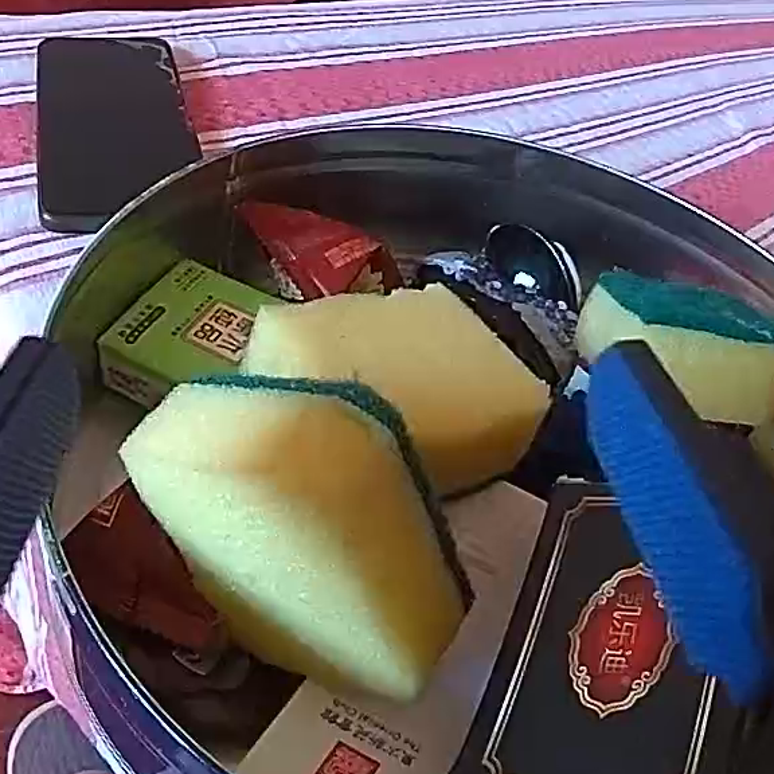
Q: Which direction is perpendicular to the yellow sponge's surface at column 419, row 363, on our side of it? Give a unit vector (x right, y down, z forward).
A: (0.32, -0.61, -0.72)
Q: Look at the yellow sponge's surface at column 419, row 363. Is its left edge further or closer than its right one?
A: closer
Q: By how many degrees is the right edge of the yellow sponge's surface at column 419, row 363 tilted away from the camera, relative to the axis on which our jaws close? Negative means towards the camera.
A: 15
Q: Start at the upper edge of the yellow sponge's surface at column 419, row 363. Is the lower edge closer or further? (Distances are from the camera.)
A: closer
